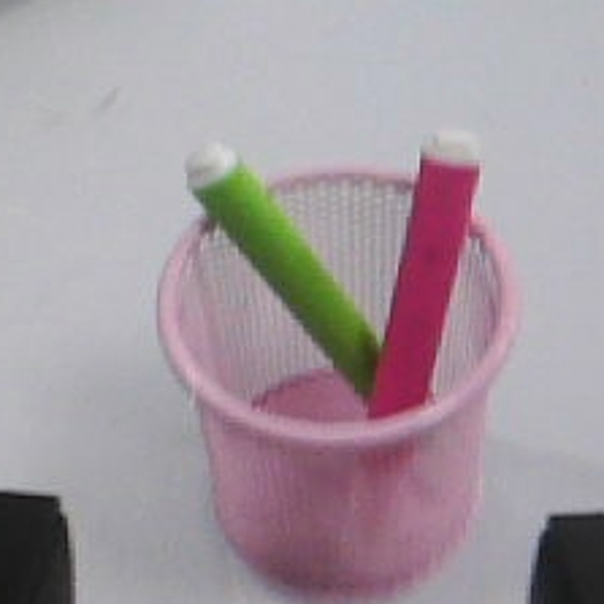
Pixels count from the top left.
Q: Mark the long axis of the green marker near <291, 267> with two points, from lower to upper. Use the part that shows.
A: <384, 382> and <197, 151>
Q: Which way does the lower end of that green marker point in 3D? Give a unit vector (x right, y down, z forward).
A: [0.50, 0.61, 0.62]
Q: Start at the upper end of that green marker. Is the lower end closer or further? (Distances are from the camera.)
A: further
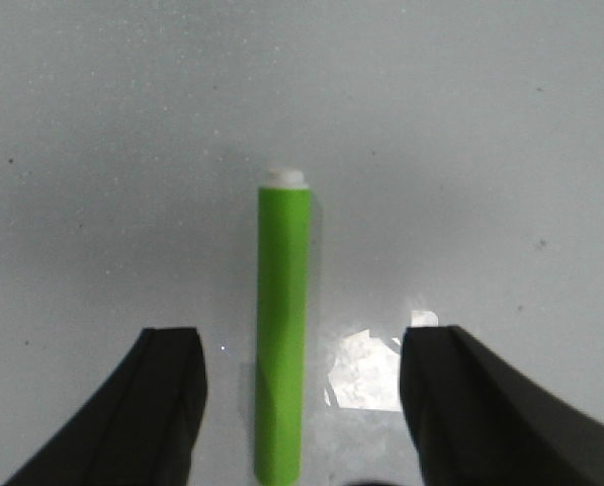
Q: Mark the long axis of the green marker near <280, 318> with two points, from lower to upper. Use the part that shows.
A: <275, 485> and <284, 169>
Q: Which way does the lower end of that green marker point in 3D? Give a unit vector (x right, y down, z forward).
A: [-0.04, 0.98, 0.20]
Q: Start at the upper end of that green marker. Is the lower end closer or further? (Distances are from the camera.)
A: further
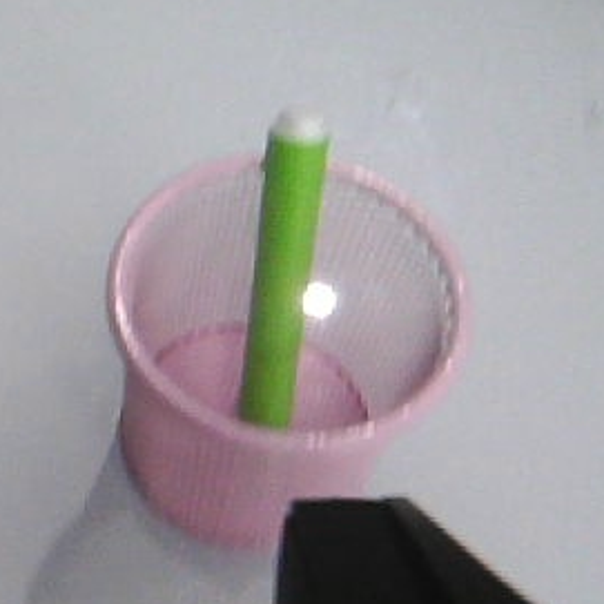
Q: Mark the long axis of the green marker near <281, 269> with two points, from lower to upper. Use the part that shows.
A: <264, 426> and <299, 110>
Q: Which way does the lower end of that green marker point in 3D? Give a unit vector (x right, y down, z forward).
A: [-0.10, 0.85, 0.51]
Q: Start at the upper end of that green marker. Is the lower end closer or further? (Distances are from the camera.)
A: further
